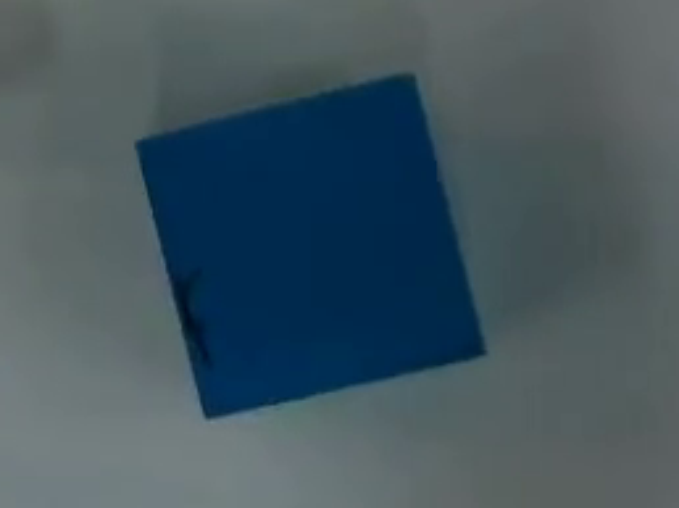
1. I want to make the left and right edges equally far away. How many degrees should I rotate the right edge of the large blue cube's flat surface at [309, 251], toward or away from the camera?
Turn it 1° toward the camera
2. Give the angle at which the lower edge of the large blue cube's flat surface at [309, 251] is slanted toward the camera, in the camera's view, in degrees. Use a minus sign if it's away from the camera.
5
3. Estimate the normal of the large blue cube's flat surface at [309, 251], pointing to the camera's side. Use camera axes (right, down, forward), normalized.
x=0.04, y=-0.08, z=-1.00
